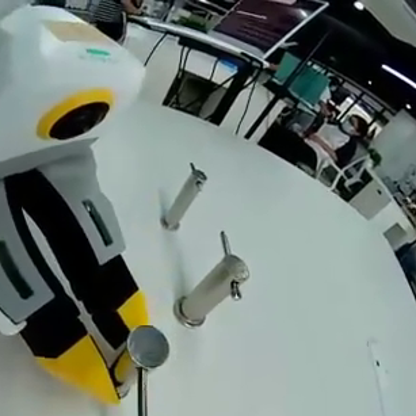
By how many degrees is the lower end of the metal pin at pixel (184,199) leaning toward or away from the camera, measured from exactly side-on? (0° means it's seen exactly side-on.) away by 33°
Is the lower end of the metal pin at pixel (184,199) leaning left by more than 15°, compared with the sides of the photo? yes
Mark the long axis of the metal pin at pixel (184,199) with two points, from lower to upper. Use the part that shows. (166,229) and (202,170)
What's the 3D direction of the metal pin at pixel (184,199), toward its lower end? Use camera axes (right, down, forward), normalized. [-0.49, 0.70, 0.51]
